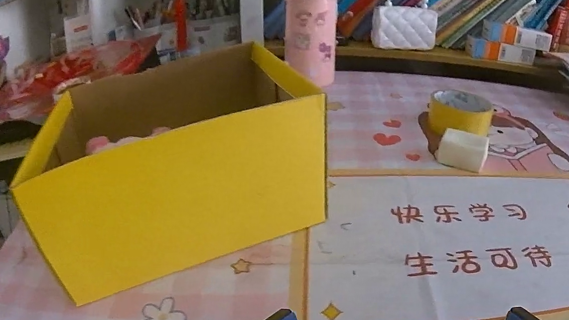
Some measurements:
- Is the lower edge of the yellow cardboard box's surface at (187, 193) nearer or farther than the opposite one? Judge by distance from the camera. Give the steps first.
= Normal (right, down, forward): (0.34, 0.47, -0.81)
Result: farther
